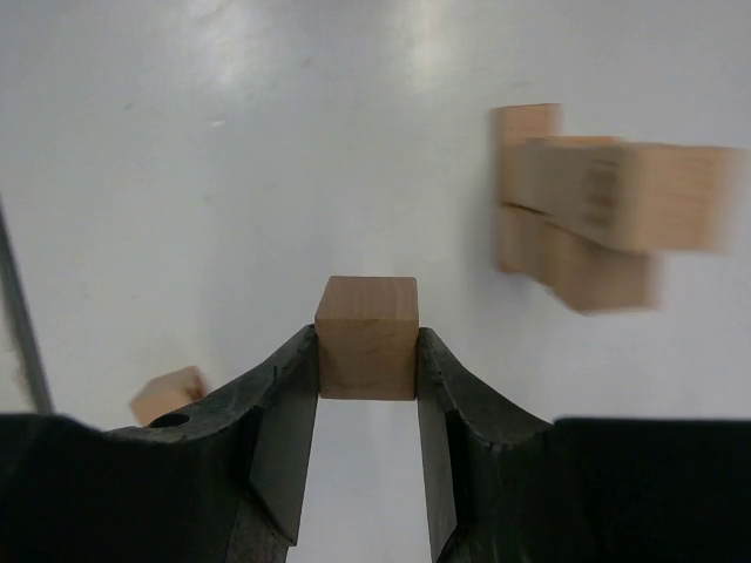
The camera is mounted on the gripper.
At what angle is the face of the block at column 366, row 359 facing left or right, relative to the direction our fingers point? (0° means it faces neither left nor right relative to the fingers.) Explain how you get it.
Normal (right, down, forward): [0.03, 0.41, -0.91]
Fingers: [0.02, -0.77, 0.64]
Result: Right by 4°.

